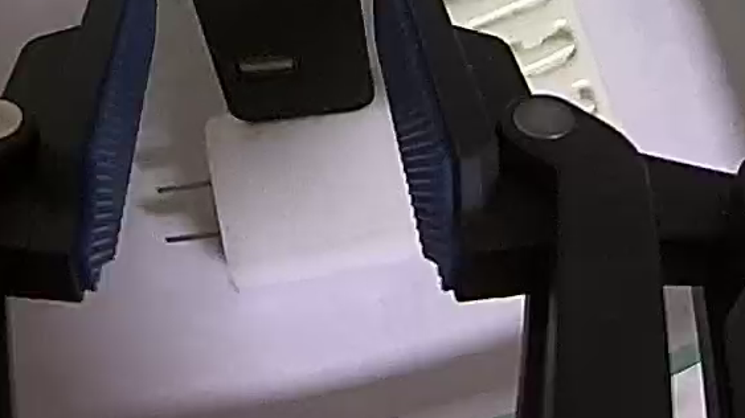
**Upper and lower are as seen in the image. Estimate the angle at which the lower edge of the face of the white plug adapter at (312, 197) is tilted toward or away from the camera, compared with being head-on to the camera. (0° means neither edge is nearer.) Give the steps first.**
Normal (right, down, forward): (-0.04, 0.06, -1.00)
Result: 3 deg away

